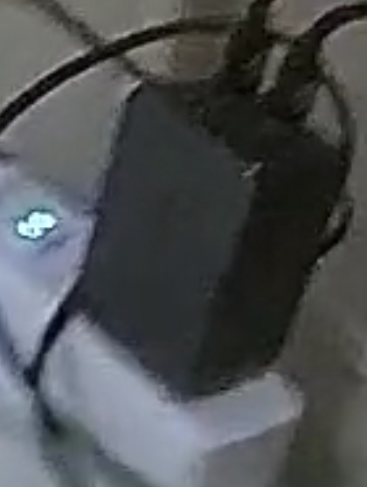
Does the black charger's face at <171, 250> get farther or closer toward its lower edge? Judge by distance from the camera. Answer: farther
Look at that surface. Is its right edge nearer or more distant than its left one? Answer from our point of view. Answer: nearer
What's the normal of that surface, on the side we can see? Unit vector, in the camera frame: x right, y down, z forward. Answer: (-0.61, 0.20, -0.77)
